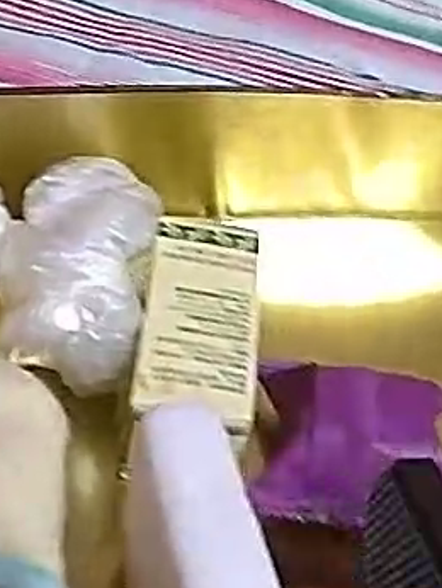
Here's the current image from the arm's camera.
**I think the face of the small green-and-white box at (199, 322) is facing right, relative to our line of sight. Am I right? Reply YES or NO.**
YES

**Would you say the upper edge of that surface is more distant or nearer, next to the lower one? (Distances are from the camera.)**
more distant

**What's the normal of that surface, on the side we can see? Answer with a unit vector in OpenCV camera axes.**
[0.20, -0.69, -0.70]

